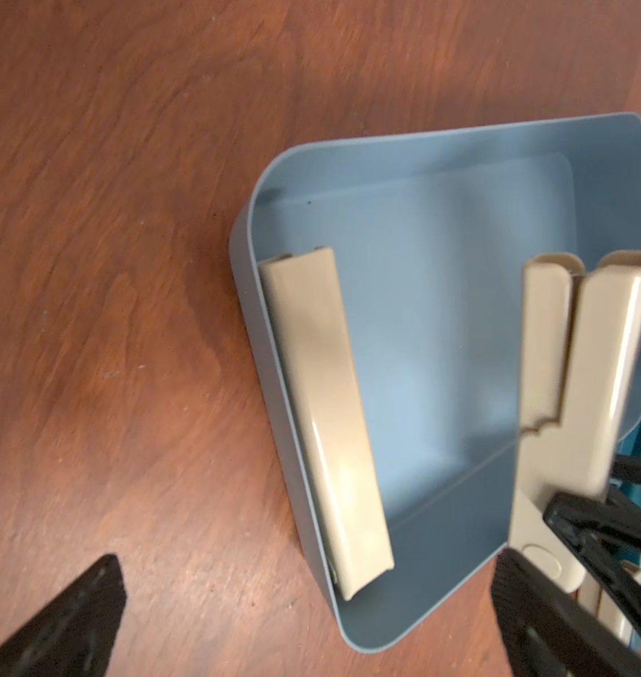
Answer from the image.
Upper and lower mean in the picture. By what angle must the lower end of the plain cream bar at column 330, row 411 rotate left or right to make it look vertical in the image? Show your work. Ends: lower column 370, row 594; upper column 295, row 253
Result: Turn it left by 12°
